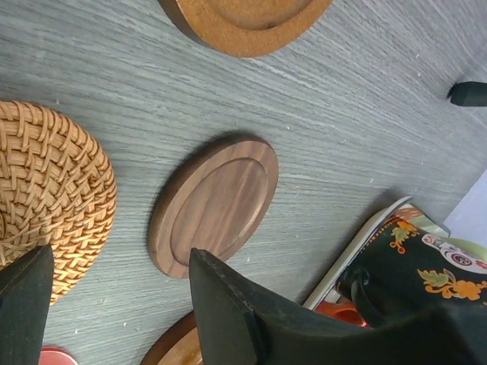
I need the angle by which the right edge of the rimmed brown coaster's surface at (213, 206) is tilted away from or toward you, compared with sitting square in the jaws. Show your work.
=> Normal (right, down, forward): x=0.71, y=0.48, z=-0.51
Line between the fingertips: x=0.95, y=0.01, z=0.30
Result: 32° away
